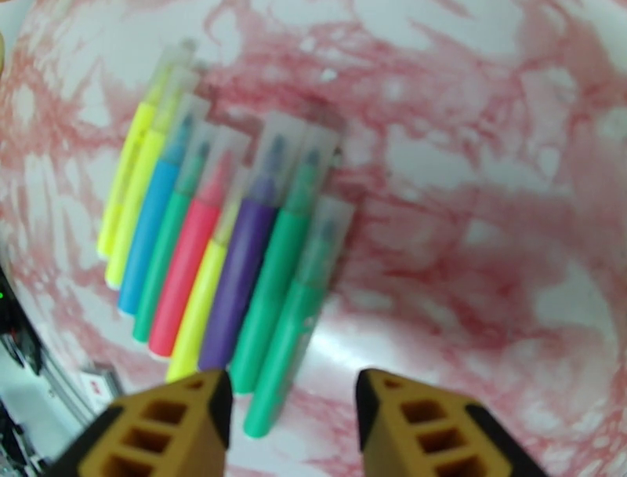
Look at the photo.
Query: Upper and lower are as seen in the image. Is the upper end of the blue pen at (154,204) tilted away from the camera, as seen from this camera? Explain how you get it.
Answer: Ends: upper (195,96); lower (126,314)
Axis, lower to upper (right, down, forward): (0.41, -0.89, -0.20)
Result: No
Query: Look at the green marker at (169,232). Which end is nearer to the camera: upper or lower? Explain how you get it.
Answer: Ends: upper (210,124); lower (139,342)
Axis, lower to upper (right, down, forward): (0.42, -0.88, -0.22)
Result: Upper
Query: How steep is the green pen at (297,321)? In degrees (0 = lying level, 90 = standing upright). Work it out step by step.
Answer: Ends: upper (338,199); lower (253,437)
Axis, lower to upper (right, down, forward): (0.31, -0.94, -0.17)
Up: (-0.29, 0.11, -0.95)
Result: 1 degree
